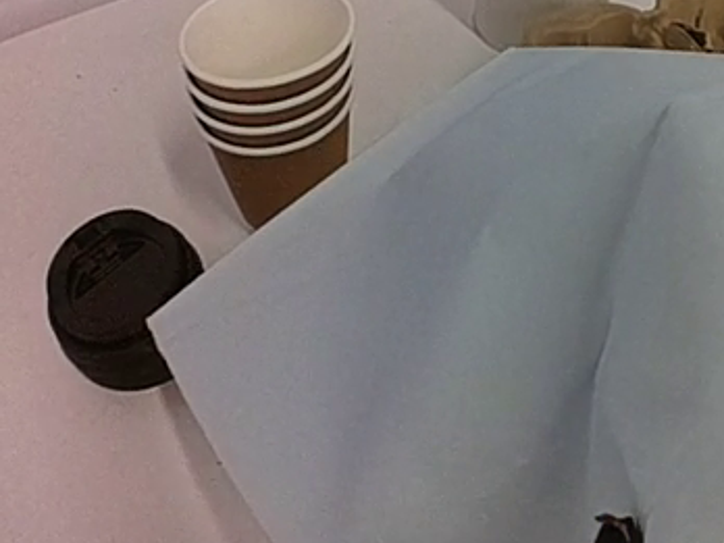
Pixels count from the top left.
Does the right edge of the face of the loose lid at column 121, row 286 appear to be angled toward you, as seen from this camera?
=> yes
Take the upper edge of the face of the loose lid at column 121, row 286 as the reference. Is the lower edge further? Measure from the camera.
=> no
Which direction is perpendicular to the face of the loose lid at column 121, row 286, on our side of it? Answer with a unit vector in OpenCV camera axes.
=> x=-0.09, y=-0.55, z=-0.83
